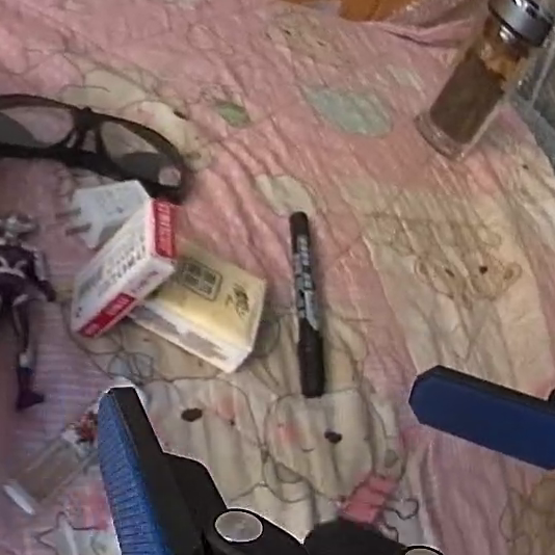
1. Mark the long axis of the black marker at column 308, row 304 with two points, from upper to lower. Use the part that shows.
column 298, row 211 and column 313, row 398
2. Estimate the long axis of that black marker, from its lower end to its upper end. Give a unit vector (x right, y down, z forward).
(-0.05, -0.79, 0.62)
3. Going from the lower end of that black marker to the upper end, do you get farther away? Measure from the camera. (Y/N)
Y
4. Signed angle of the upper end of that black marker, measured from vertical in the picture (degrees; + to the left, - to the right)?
5
